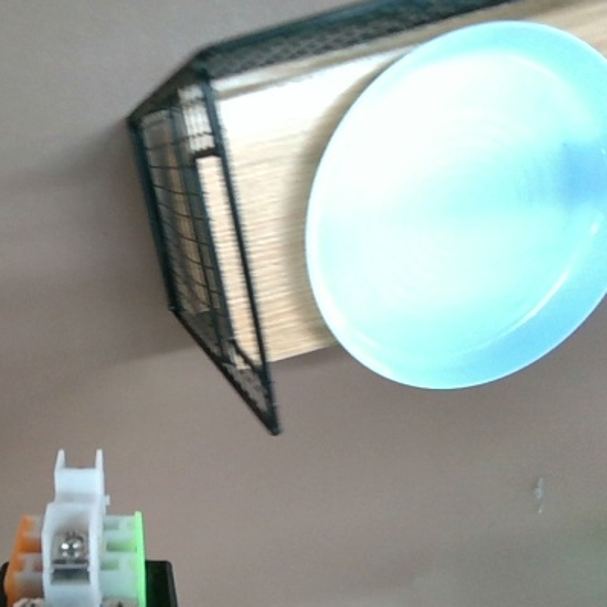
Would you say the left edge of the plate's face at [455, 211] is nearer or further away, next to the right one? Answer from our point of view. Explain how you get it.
Normal (right, down, forward): (0.38, 0.23, -0.90)
Result: nearer
